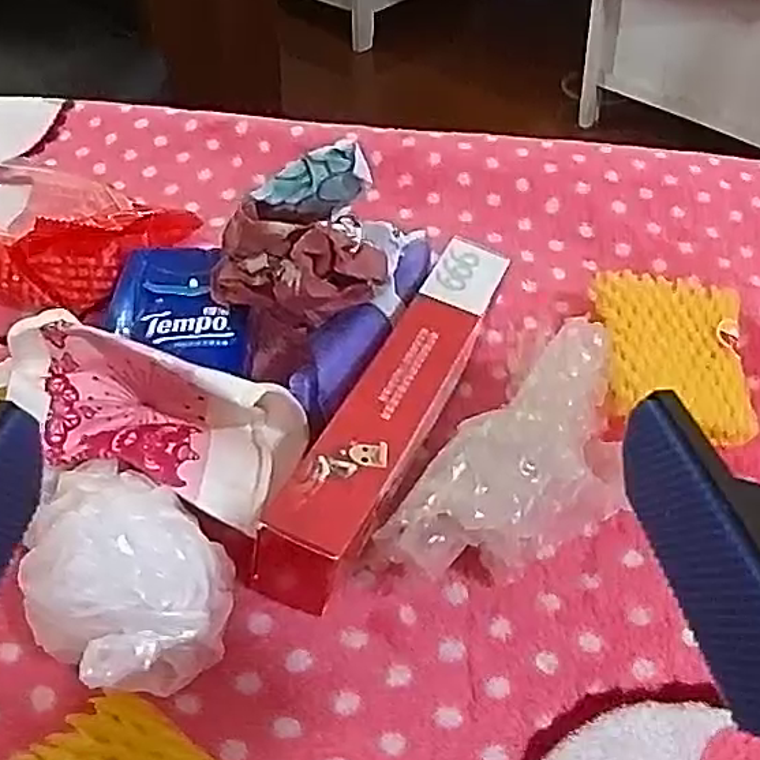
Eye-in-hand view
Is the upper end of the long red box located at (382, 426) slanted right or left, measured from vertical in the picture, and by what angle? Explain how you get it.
Ends: upper (488, 248); lower (271, 599)
Result: 32° right
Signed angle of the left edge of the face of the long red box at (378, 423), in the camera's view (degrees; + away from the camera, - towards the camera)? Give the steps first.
Normal (right, down, forward): x=0.10, y=-0.65, z=-0.75
Result: -7
